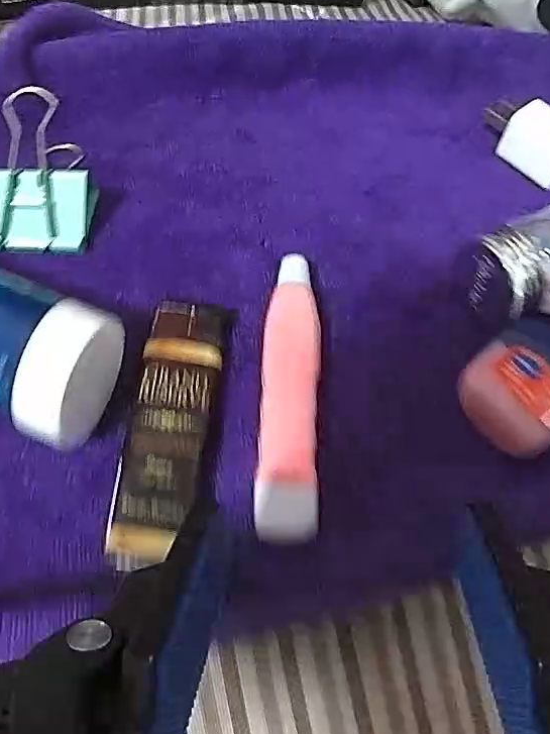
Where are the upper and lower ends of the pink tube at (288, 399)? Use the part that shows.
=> (294, 255) and (283, 543)
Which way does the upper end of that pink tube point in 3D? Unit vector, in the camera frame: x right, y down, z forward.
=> x=0.05, y=-0.88, z=0.47
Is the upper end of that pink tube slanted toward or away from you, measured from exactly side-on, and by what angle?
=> 27 deg away from me
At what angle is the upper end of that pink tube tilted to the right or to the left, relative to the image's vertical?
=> 2 deg to the right
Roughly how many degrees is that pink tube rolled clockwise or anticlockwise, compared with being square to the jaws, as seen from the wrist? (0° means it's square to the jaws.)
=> 0 deg
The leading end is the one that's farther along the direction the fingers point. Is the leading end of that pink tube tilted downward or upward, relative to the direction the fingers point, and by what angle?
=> 46 deg upward
